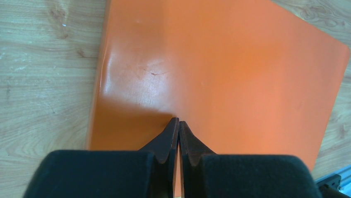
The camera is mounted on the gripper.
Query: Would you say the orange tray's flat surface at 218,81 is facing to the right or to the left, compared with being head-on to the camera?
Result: Right.
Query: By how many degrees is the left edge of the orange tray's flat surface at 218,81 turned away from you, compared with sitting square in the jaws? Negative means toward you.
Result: -26
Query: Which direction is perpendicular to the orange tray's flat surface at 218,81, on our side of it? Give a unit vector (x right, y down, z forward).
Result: x=0.42, y=0.15, z=-0.90
